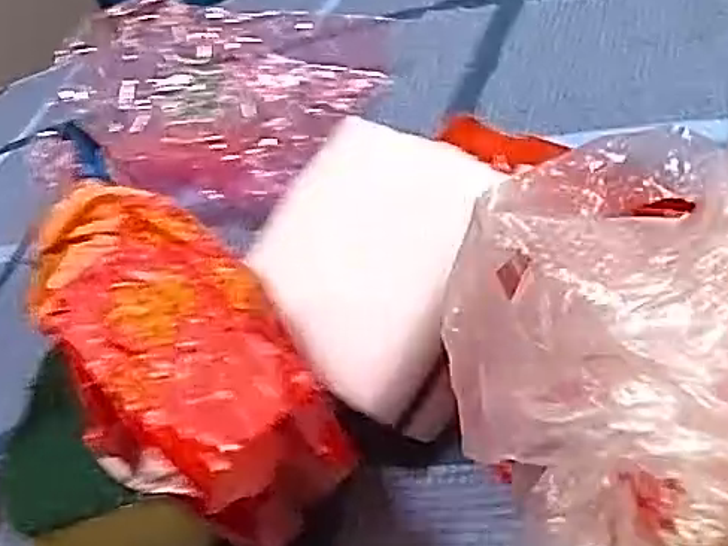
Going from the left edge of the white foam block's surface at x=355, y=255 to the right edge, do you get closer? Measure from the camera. Yes.
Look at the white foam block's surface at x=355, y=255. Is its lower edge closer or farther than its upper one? Closer.
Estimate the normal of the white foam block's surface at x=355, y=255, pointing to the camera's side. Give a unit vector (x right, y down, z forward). (-0.54, -0.44, -0.72)
